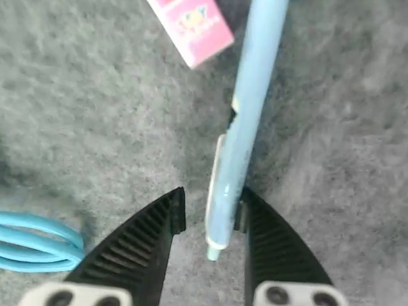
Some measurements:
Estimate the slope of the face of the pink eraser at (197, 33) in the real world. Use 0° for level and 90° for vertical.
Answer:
6°
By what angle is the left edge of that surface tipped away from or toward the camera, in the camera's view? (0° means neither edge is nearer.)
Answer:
2° toward the camera
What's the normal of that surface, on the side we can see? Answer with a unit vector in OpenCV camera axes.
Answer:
(0.05, 0.45, -0.89)
